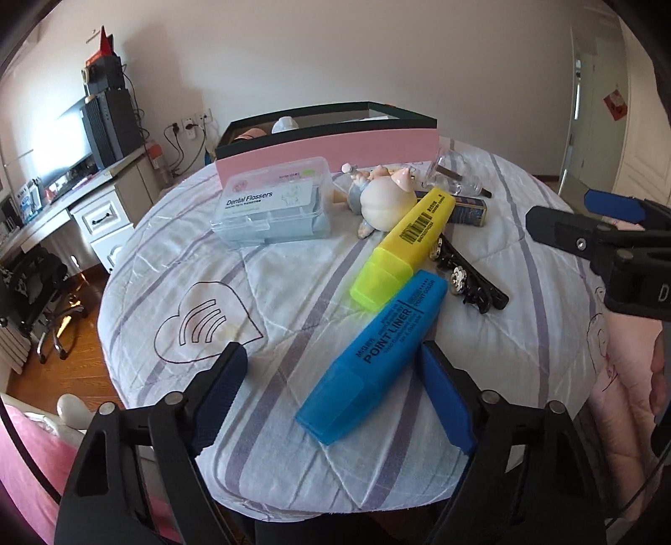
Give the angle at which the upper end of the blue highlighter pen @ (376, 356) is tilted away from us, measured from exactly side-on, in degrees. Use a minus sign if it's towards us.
29
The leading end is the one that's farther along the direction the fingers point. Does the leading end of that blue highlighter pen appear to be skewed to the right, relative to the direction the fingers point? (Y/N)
Y
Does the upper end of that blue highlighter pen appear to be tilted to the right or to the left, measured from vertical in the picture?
to the right
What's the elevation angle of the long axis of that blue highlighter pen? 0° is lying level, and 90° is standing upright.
0°
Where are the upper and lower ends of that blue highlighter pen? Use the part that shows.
(435, 273) and (310, 433)
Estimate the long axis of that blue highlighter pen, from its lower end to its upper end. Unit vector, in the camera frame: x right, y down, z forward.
x=0.63, y=-0.57, z=0.53
